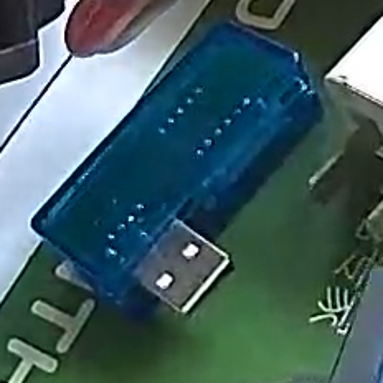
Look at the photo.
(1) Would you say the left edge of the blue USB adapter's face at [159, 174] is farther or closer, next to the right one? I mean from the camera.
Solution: farther
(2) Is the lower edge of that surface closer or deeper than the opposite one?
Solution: closer
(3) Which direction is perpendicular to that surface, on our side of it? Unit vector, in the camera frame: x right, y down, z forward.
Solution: (-0.35, -0.46, -0.82)
